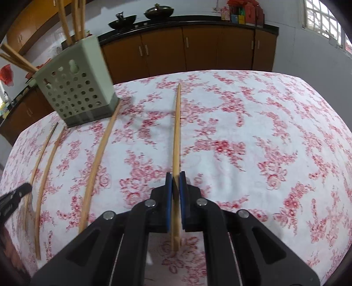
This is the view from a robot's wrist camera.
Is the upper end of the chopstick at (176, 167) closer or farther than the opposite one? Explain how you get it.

Ends: upper (178, 83); lower (174, 250)
Axis, lower to upper (right, down, forward): x=0.02, y=-0.77, z=0.64
Result: farther

